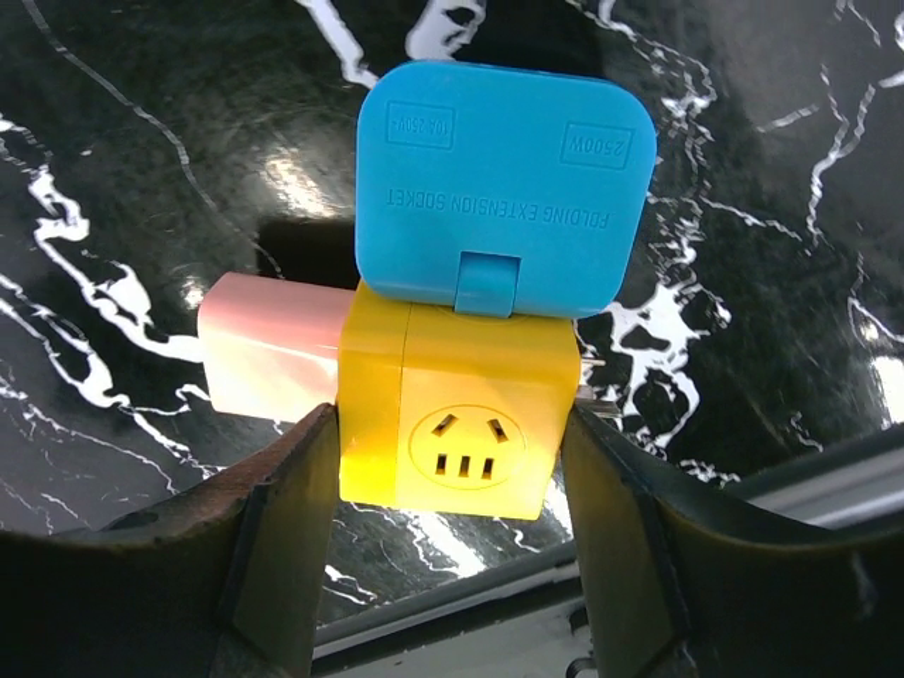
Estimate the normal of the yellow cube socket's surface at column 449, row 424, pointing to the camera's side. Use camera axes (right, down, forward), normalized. (-0.08, 0.48, -0.88)
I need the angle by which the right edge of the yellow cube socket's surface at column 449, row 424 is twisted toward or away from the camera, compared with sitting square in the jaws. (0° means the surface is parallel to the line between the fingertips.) Toward by 4°.
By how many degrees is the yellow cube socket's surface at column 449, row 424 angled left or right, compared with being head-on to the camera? Left by 6°.
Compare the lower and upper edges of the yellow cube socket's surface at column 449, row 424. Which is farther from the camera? Lower.
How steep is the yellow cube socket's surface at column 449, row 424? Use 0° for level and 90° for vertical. 6°.
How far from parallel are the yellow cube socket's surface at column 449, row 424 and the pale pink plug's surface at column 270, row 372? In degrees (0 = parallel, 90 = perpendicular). 7°.
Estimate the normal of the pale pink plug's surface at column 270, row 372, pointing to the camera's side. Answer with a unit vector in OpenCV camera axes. (-0.15, 0.55, -0.82)
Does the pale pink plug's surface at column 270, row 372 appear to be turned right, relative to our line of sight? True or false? False.
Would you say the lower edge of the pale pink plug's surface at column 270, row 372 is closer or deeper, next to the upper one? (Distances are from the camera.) Deeper.
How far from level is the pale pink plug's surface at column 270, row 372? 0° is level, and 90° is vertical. 7°.
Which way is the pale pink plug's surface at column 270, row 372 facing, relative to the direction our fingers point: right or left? Left.
